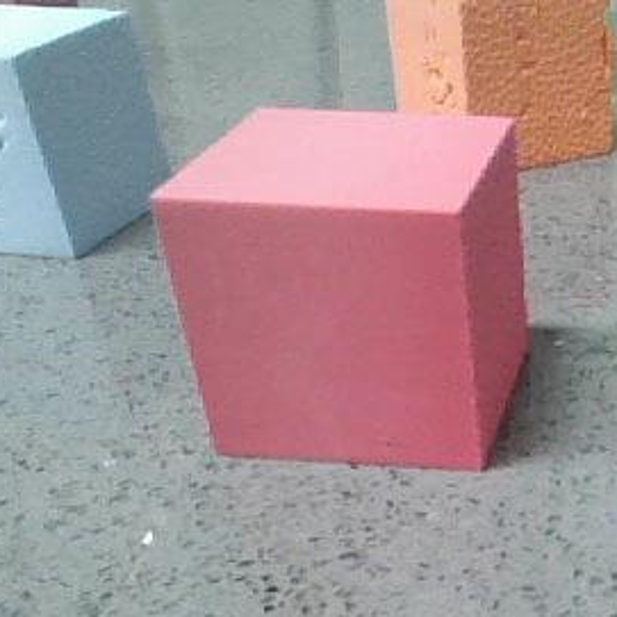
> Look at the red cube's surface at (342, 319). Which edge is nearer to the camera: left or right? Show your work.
Normal (right, down, forward): [-0.33, 0.43, -0.84]
Result: the right edge
